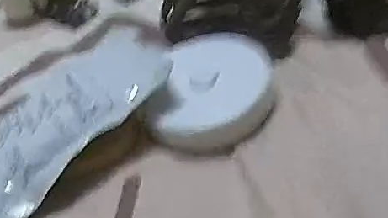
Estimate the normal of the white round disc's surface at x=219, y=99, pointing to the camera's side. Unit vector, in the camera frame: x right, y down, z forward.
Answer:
x=-0.20, y=-0.63, z=-0.75
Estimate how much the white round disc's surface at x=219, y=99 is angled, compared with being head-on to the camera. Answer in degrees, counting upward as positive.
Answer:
41
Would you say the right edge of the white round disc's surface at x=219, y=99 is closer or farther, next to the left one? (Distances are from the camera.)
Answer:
Closer.
